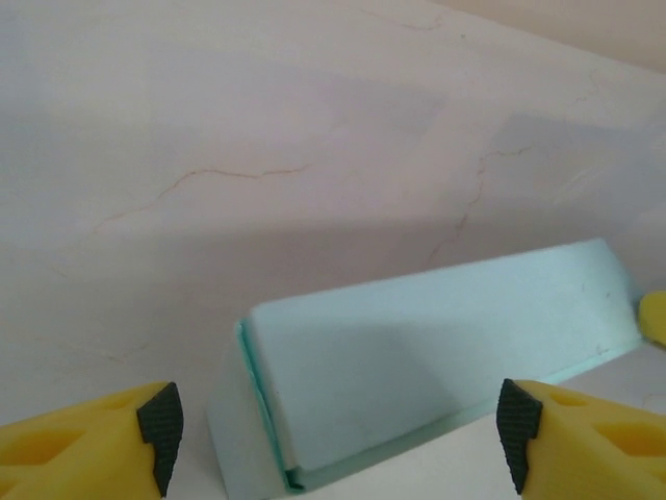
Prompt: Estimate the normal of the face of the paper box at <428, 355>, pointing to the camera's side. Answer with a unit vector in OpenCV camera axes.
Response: (0.35, -0.47, -0.81)

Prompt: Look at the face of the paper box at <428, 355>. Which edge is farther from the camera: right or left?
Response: Right

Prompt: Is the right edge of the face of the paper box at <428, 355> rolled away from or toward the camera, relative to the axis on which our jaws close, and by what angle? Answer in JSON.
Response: {"direction": "away", "degrees": 22}

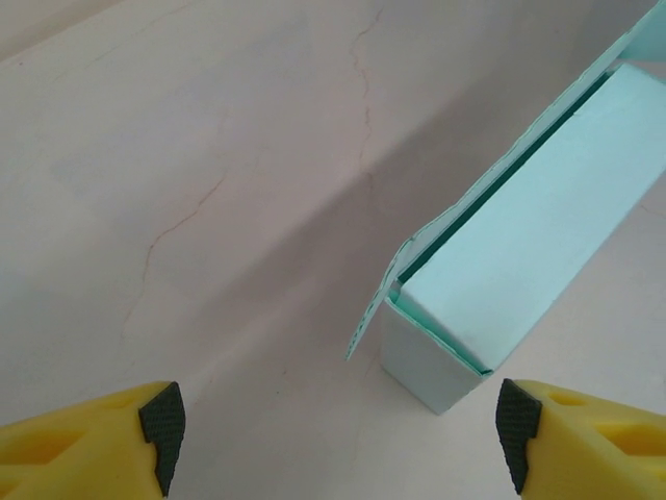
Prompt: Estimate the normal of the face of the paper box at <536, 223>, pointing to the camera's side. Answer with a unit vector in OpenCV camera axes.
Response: (-0.07, -0.45, -0.89)

